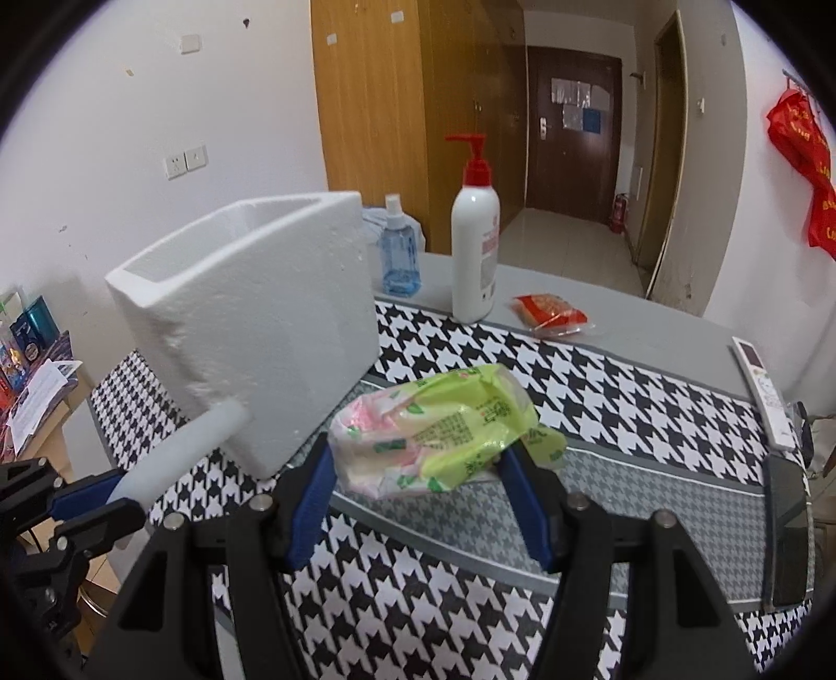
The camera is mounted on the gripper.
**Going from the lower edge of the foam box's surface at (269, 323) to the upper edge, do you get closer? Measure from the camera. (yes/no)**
Yes

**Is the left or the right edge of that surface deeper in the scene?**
Right

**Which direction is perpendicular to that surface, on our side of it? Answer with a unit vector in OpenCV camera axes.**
(0.88, 0.26, -0.41)

